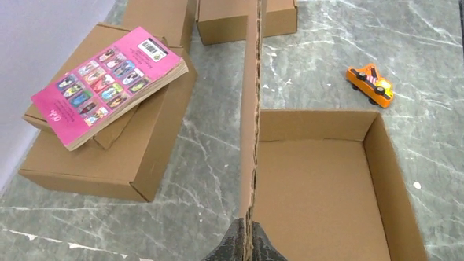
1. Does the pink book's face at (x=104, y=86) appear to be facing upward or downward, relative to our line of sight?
Upward.
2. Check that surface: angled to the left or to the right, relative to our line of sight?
To the left.
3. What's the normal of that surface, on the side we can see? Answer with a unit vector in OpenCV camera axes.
[-0.17, -0.59, -0.79]
